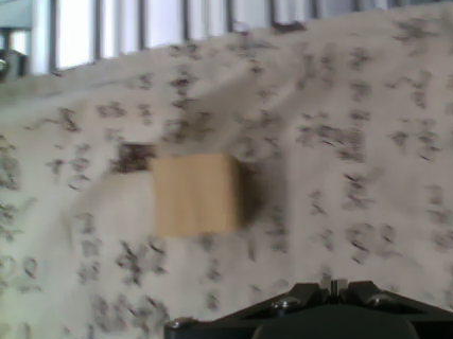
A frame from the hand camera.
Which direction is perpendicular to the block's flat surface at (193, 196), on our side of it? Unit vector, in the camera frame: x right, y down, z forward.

x=-0.18, y=-0.12, z=-0.98

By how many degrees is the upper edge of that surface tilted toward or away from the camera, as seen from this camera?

4° away.

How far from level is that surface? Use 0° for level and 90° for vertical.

0°.

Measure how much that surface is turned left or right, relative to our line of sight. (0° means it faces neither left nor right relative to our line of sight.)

14° left.

